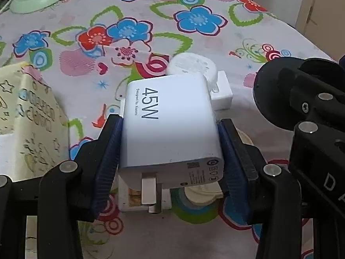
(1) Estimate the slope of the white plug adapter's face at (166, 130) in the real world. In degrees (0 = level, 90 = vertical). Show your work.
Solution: Normal (right, down, forward): x=-0.14, y=-0.56, z=-0.82
Up: x=-0.04, y=-0.49, z=-0.87
Result: 8 degrees
